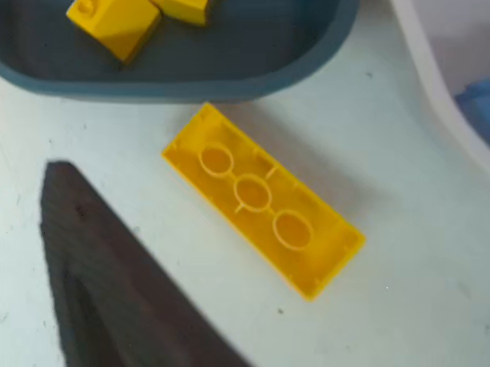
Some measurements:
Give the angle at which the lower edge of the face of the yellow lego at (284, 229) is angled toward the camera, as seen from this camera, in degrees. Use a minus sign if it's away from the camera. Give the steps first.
Normal (right, down, forward): [-0.05, -0.13, -0.99]
Result: 5
